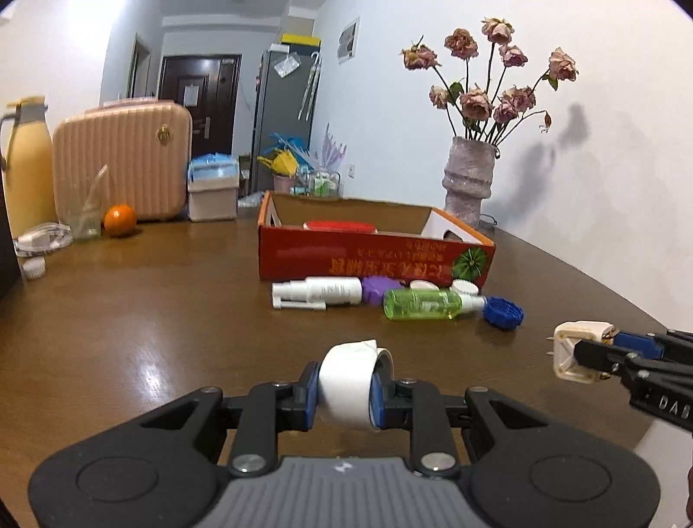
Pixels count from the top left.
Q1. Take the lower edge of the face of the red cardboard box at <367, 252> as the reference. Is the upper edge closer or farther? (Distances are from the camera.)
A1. closer

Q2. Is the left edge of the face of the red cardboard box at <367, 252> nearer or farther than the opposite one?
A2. nearer

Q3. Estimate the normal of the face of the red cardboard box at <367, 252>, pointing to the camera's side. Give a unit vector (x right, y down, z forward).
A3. (0.17, 0.44, -0.88)

